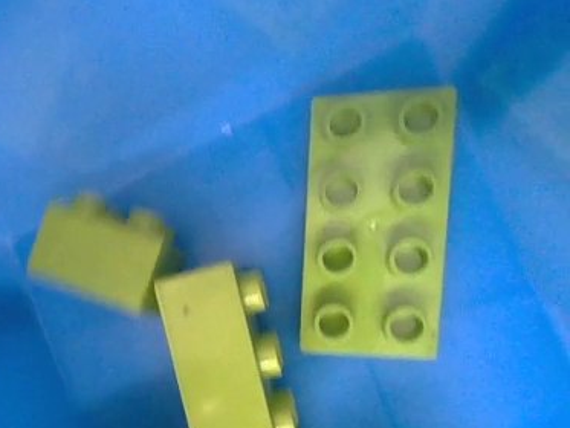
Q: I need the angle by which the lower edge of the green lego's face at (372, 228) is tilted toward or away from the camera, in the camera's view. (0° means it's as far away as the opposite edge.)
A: Toward the camera by 4°.
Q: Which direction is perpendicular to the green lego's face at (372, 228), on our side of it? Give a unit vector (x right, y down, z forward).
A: (-0.05, -0.09, -0.99)
